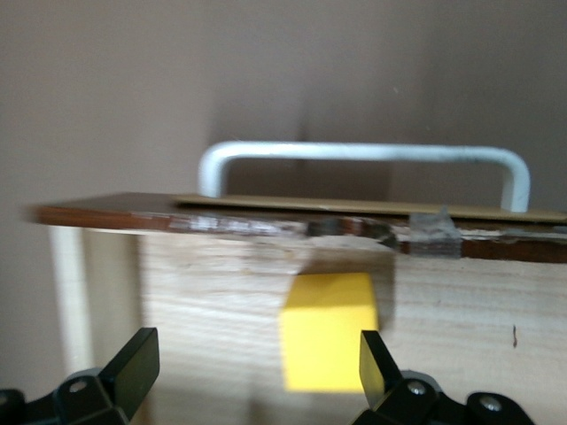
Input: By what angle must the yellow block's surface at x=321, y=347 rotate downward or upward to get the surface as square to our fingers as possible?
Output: turn it 4 degrees up
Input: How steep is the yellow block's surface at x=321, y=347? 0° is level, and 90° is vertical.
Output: 3 degrees
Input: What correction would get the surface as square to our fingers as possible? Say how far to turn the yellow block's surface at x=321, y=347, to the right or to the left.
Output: turn it 10 degrees right
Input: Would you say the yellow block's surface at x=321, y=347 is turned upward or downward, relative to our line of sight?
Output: down
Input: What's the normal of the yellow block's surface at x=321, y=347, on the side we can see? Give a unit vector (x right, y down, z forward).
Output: [-0.17, 0.18, -0.97]
